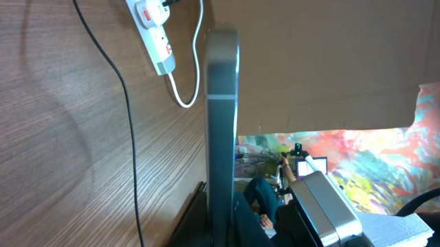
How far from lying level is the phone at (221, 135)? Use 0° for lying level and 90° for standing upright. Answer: 9 degrees
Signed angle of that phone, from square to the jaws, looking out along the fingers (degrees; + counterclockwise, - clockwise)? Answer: 1
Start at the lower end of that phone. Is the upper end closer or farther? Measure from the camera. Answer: closer
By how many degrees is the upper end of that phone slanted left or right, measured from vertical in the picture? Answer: 0 degrees
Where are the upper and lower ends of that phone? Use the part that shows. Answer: (221, 29) and (221, 246)
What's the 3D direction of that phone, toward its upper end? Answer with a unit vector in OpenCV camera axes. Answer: (-0.01, -0.93, -0.36)
